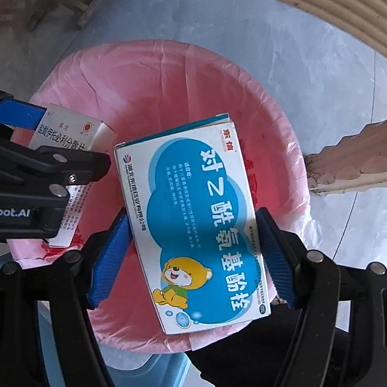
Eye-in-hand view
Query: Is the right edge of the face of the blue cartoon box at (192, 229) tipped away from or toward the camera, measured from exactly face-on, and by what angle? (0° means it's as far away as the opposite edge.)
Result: toward by 2 degrees
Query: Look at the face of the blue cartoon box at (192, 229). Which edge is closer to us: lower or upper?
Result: upper
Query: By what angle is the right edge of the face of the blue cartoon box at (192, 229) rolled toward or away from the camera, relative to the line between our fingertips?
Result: toward by 2 degrees
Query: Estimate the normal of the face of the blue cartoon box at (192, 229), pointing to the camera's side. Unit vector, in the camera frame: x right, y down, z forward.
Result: x=-0.03, y=0.09, z=-1.00
